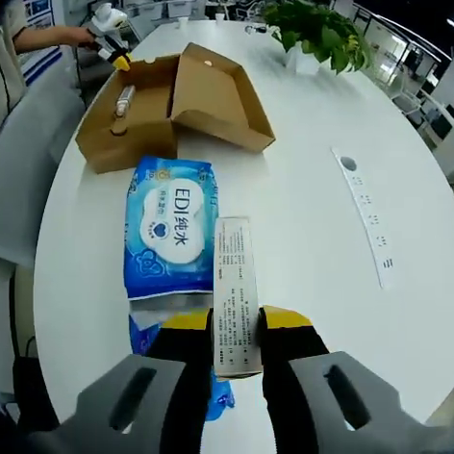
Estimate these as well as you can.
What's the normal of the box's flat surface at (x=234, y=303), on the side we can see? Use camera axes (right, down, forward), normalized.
(-0.03, -0.61, -0.79)
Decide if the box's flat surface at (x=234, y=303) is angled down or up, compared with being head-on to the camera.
Up
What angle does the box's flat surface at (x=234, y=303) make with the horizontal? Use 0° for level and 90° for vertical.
15°
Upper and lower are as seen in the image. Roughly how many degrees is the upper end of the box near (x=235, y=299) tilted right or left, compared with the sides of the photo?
2° left
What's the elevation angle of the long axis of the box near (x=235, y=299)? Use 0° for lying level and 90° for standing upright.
14°
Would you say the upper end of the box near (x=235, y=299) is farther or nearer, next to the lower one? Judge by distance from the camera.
Farther
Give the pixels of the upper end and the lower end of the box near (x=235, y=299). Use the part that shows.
(x=232, y=217) and (x=238, y=379)
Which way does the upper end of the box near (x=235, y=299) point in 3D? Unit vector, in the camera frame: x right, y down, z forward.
(-0.01, -0.79, 0.61)
